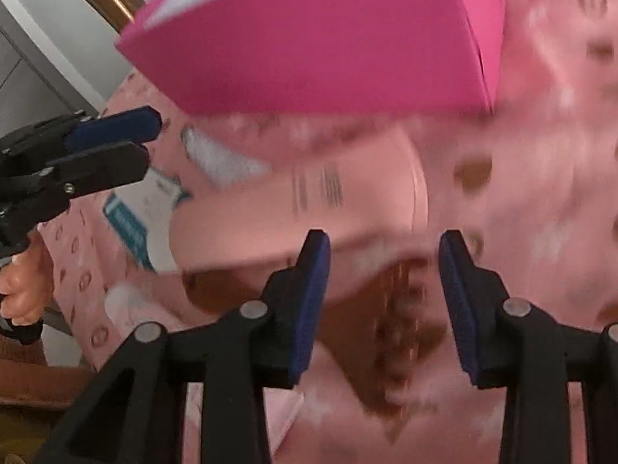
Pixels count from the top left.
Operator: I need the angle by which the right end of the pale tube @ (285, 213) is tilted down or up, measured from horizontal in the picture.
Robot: Up by 16 degrees.
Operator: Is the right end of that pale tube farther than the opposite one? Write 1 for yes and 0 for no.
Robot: 0
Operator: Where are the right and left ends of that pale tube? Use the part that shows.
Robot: (423, 171) and (148, 252)
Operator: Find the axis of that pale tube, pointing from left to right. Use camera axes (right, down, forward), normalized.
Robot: [0.91, -0.26, -0.32]
